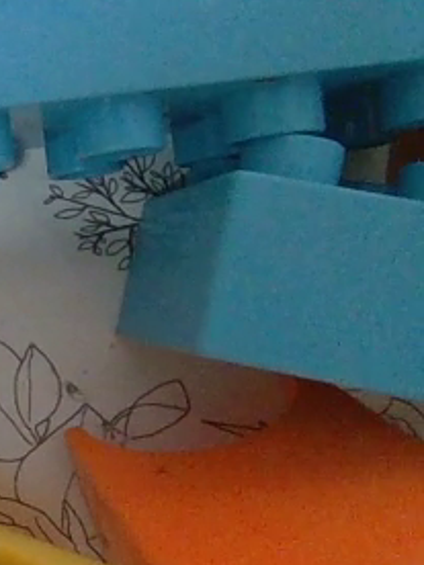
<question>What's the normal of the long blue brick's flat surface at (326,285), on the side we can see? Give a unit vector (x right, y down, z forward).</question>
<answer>x=0.31, y=0.01, z=-0.95</answer>
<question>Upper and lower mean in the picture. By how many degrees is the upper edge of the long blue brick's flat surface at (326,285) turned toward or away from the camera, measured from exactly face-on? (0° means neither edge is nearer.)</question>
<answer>Toward the camera by 1°.</answer>
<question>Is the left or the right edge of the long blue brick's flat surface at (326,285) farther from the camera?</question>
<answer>The right edge.</answer>
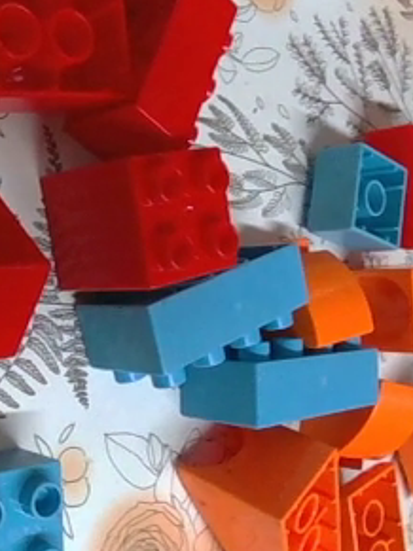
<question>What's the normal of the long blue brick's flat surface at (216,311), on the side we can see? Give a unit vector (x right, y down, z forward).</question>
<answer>x=0.72, y=-0.02, z=-0.70</answer>
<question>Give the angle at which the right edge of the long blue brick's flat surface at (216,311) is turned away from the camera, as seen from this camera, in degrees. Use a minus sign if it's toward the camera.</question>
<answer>47</answer>
